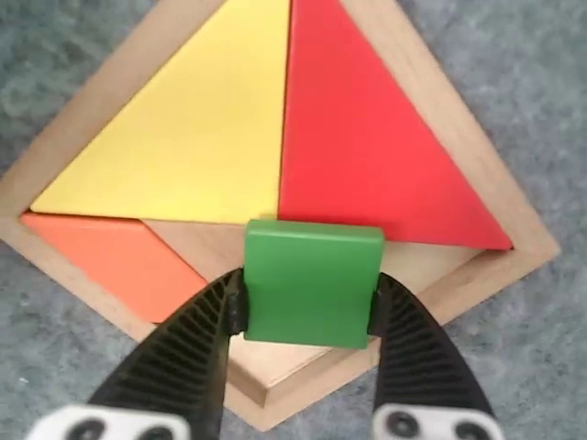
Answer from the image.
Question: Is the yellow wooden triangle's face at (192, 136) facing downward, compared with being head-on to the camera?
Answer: Yep.

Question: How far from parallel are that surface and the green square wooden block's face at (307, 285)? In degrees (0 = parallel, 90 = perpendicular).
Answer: 3°.

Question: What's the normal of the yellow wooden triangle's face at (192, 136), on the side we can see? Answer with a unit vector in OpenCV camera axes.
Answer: [0.01, 0.45, -0.89]

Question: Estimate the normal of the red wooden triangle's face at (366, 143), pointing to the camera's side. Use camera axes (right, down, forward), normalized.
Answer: [-0.04, 0.45, -0.89]

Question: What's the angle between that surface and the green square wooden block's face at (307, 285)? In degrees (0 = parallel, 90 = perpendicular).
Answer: 3°.

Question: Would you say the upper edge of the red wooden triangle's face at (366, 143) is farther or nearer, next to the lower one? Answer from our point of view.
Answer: Nearer.

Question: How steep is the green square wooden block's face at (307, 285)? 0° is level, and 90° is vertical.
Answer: 3°.

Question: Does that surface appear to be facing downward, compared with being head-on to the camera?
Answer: Yep.

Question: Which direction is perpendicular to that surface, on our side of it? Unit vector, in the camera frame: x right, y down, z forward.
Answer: [-0.03, 0.40, -0.91]

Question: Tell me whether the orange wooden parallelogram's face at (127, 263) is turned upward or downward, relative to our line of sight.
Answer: Downward.

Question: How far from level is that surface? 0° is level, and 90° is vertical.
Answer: 1°.

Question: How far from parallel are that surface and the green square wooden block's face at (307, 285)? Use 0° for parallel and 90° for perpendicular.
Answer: 4°.

